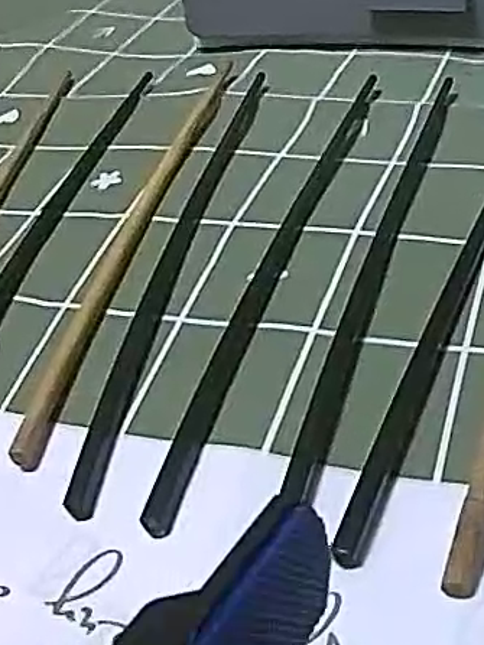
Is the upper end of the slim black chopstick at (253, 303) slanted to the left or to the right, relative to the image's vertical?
right
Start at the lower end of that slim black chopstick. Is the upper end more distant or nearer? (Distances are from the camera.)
more distant
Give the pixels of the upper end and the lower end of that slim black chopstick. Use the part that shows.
(376, 79) and (150, 534)
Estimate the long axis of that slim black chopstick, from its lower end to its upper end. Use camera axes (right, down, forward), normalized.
[0.35, -0.67, 0.65]
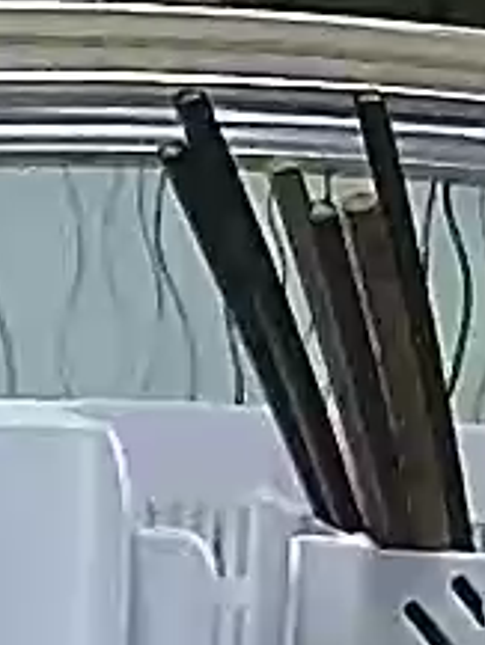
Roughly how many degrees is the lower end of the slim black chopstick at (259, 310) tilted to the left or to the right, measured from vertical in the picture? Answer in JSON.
{"direction": "right", "degrees": 21}
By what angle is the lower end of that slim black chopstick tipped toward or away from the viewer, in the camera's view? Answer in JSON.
{"direction": "away", "degrees": 9}
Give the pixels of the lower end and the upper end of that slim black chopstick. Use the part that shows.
(339, 531) and (171, 94)
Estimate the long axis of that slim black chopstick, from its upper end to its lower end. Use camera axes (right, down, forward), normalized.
[0.32, 0.93, 0.16]
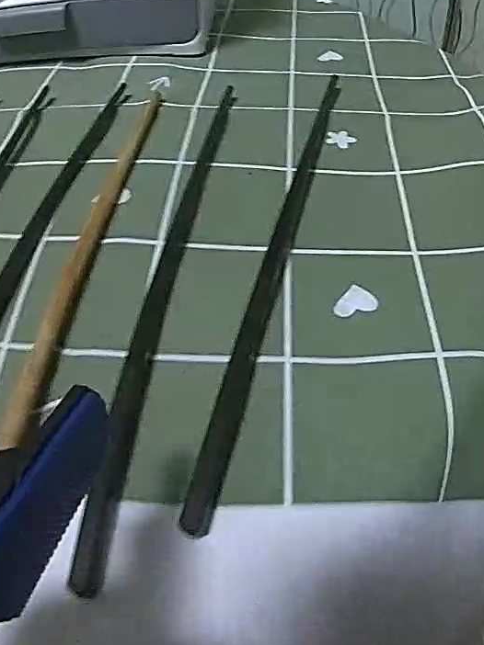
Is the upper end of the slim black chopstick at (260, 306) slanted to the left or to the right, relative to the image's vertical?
right
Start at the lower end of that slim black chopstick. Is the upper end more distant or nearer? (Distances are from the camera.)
more distant
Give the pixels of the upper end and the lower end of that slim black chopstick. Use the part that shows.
(337, 77) and (191, 536)
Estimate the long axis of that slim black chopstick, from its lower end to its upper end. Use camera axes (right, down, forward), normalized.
[0.26, -0.77, 0.59]
